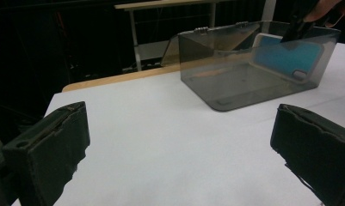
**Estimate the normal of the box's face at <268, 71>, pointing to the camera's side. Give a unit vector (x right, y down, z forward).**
(0.33, 0.48, -0.81)

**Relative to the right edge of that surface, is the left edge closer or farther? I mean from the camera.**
closer

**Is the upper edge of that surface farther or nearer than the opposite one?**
nearer

